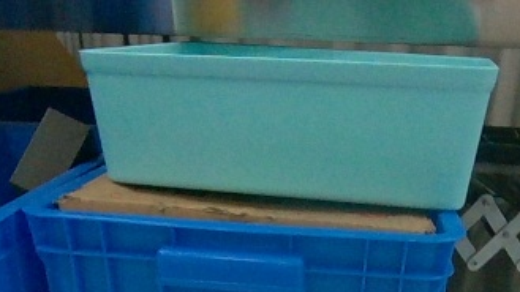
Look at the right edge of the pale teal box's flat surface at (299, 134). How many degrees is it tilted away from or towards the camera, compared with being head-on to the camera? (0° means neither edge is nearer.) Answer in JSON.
{"direction": "towards", "degrees": 11}
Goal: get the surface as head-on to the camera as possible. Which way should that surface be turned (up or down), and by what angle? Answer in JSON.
{"turn": "up", "degrees": 12}
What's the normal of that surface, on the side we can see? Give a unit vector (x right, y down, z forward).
[-0.24, 0.22, -0.95]
